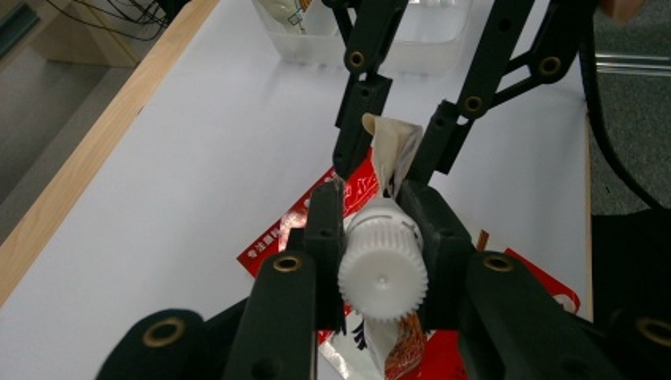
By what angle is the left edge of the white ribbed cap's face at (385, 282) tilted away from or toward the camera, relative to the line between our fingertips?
Away by 3°.
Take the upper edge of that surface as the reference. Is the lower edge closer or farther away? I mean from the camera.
Farther away.
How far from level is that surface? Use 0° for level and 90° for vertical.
39°.
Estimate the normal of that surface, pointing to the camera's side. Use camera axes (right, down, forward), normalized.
(-0.05, 0.17, -0.98)
